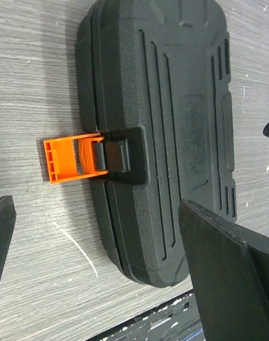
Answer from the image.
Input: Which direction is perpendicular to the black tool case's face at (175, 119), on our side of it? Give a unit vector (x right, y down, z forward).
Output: (0.63, 0.08, -0.77)
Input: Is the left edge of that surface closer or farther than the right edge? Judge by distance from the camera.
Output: Closer.
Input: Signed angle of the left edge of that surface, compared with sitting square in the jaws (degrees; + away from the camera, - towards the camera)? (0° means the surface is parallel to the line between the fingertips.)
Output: -32
